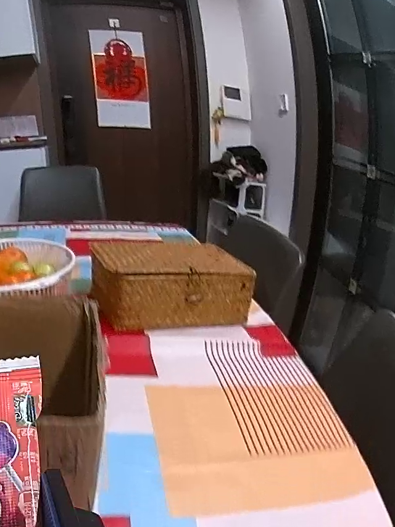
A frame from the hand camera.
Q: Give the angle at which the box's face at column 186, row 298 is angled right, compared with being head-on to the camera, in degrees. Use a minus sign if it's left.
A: 28
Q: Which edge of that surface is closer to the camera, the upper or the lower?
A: The upper edge.
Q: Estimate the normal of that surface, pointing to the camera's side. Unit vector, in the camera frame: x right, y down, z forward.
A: x=0.46, y=0.30, z=-0.83
